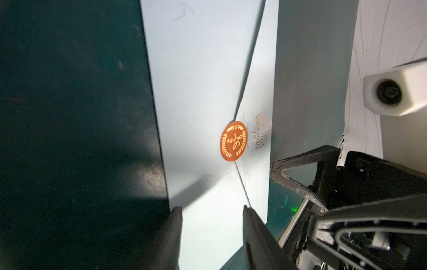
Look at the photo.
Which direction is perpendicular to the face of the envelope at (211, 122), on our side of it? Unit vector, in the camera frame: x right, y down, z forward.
(0.65, 0.21, -0.73)
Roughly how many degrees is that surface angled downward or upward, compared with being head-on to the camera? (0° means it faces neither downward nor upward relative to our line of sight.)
11° down.
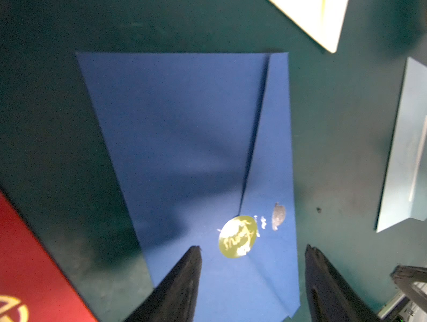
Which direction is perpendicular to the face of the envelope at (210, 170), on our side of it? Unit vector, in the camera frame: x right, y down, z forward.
(0.33, 0.21, -0.92)
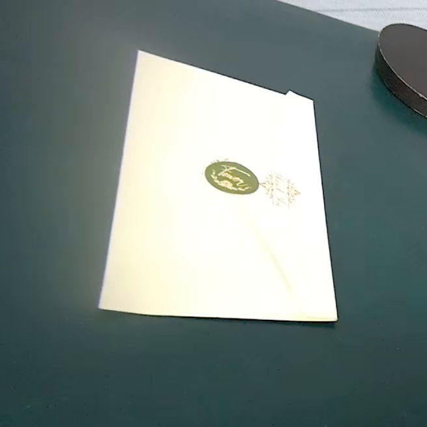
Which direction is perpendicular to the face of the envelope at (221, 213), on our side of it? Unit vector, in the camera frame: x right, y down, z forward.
(0.01, -0.73, -0.69)
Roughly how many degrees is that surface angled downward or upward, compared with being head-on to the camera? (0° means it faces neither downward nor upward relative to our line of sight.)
47° up.
